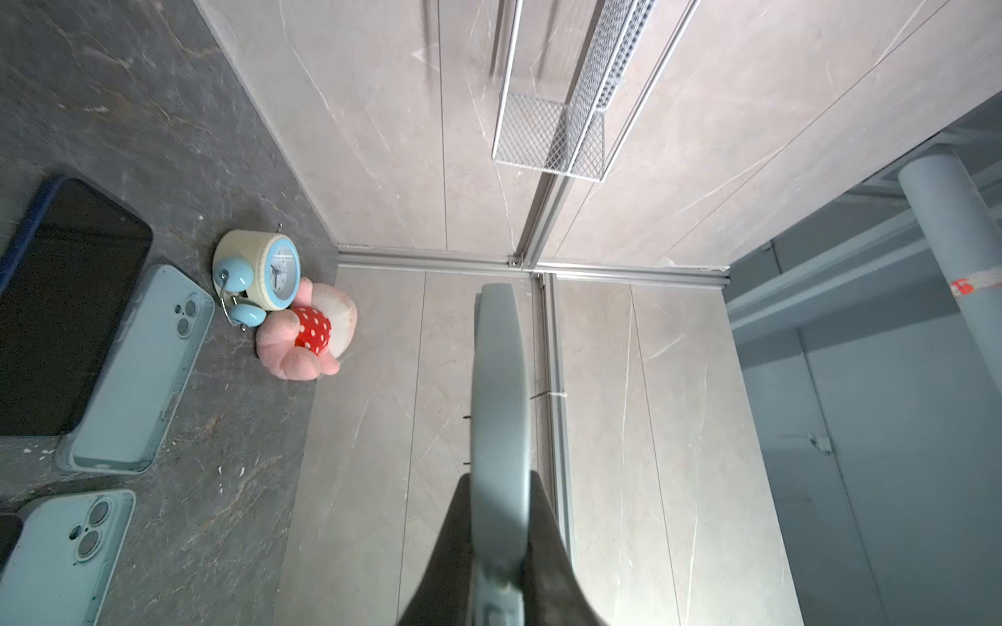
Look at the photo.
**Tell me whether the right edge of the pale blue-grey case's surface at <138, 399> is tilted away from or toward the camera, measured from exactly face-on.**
Away

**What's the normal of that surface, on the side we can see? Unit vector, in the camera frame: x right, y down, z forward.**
(0.99, 0.06, 0.10)

